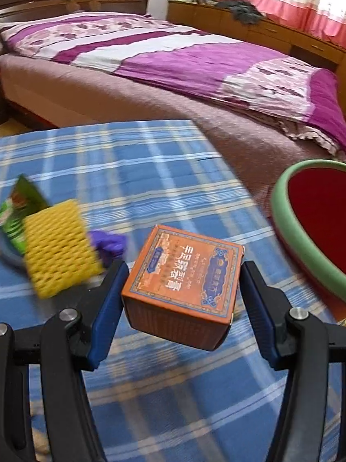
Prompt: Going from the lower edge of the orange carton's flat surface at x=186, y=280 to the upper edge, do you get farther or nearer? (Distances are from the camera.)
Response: farther

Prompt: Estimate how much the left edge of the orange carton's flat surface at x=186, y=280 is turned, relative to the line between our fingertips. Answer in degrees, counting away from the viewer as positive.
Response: -3

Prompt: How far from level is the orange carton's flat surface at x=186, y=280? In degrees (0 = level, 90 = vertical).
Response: 7 degrees

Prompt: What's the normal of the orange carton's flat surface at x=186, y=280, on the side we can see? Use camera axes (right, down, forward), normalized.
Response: x=0.02, y=-0.66, z=-0.75

